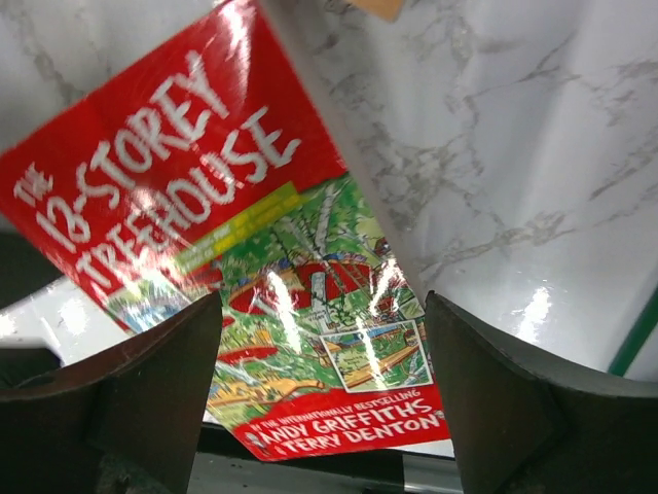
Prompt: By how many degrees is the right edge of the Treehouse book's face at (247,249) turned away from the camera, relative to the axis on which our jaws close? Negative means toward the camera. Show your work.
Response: Normal (right, down, forward): (-0.16, 0.58, -0.80)
Line between the fingertips: (1.00, -0.01, 0.01)
Result: -10

